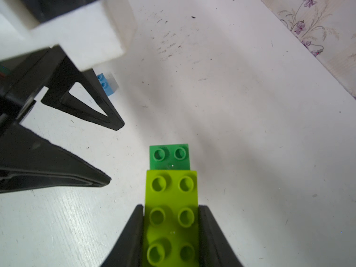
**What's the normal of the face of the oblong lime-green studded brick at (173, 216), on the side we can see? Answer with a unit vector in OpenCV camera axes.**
[0.12, -0.20, -0.97]

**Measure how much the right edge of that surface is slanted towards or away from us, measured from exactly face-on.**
5 degrees away

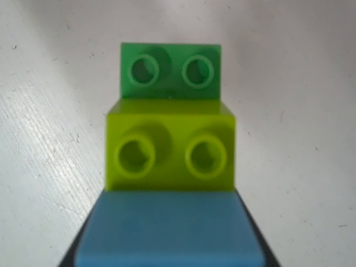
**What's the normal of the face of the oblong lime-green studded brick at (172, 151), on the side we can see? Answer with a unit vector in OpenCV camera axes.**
[0.10, 0.26, -0.96]

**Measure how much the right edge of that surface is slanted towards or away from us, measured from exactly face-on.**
5 degrees away

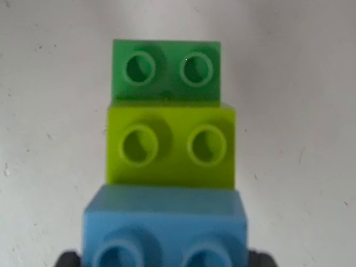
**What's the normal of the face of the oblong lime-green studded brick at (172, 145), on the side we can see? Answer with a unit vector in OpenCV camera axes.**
[-0.02, 0.18, -0.98]

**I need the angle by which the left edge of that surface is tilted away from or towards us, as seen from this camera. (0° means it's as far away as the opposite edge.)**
2 degrees away

